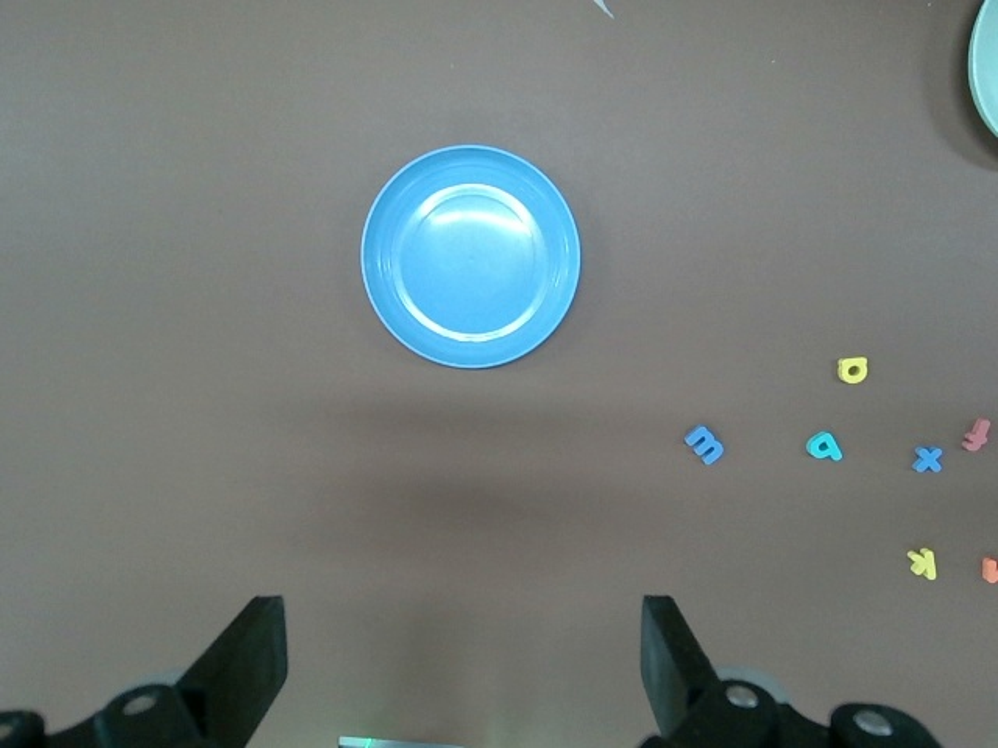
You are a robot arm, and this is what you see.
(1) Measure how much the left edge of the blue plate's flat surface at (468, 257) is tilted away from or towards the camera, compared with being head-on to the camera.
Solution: 3° away.
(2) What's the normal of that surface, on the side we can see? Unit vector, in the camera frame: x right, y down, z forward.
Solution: (-0.01, 0.18, -0.98)
